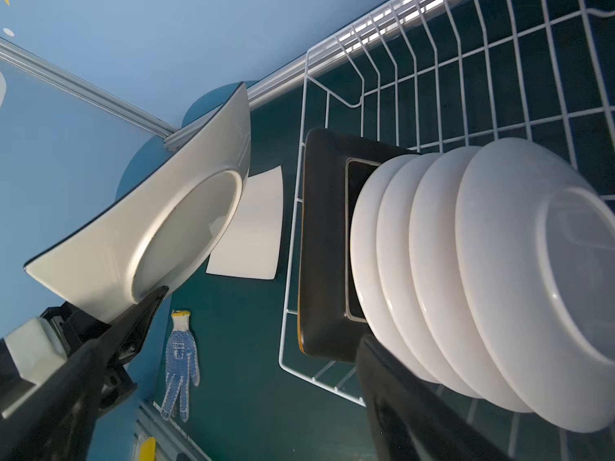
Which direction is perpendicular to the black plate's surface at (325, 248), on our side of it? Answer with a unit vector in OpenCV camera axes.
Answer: [0.18, -0.15, -0.97]
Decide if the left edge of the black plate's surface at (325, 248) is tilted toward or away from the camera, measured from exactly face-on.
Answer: toward the camera
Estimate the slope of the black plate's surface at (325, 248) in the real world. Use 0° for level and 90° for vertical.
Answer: 44°
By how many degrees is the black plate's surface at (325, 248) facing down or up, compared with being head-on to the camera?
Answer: up by 6°
